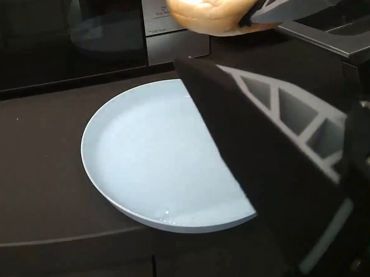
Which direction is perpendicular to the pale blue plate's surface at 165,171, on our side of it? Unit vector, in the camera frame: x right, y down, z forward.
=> [0.03, -0.76, -0.65]
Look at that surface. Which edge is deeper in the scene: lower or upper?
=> upper
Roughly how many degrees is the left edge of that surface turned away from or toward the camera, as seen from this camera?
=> toward by 1°
